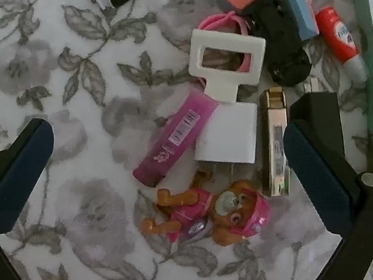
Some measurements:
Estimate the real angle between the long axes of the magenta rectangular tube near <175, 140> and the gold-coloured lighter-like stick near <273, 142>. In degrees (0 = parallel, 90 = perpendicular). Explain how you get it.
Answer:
Ends: upper <206, 95>; lower <143, 184>
Axis, lower to upper (right, down, forward): [0.54, -0.76, -0.36]
Other ends: upper <271, 87>; lower <273, 196>
Other axis, lower to upper: [0.02, -1.00, 0.03]
Result: 40°
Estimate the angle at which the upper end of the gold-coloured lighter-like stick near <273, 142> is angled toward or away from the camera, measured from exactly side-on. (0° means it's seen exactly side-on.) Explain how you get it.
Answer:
Ends: upper <271, 87>; lower <273, 196>
Axis, lower to upper (right, down, forward): [0.02, -1.00, 0.03]
Result: away from the camera by 1°
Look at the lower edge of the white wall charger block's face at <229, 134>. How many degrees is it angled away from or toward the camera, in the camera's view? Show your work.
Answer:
Normal (right, down, forward): [0.00, -0.06, -1.00]
Result: toward the camera by 5°
